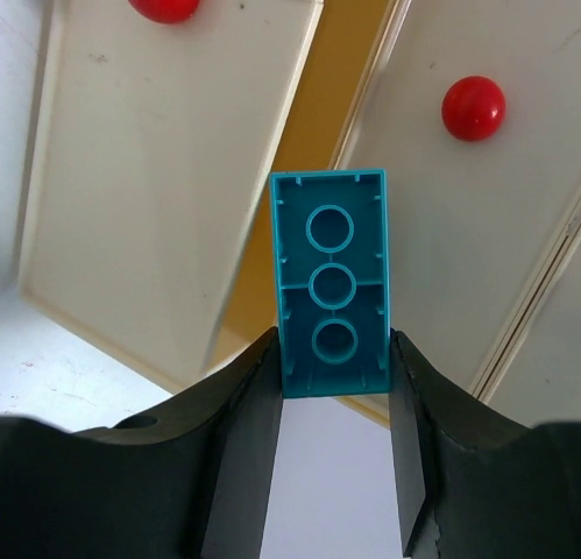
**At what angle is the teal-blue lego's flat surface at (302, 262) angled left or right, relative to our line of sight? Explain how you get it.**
Normal (right, down, forward): x=-0.14, y=0.07, z=-0.99
Result: Left by 7 deg.

